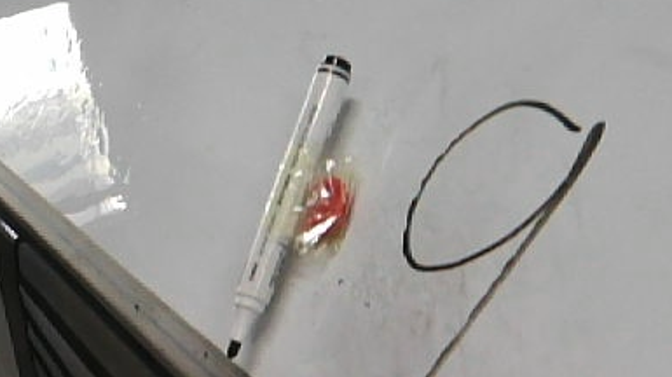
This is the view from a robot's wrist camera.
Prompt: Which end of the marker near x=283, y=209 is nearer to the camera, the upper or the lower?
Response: lower

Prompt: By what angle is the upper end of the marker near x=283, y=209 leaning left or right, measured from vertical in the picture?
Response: 20 degrees right

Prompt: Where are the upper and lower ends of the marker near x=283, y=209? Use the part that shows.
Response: x=338, y=56 and x=230, y=357

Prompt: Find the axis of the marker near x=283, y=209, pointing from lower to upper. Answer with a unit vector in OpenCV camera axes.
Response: x=0.32, y=-0.92, z=0.24

